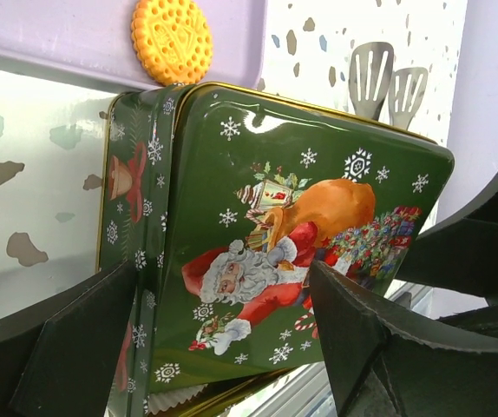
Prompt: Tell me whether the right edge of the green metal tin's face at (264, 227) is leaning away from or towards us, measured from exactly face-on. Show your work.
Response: Normal (right, down, forward): [0.41, 0.44, -0.80]
Result: Away from us

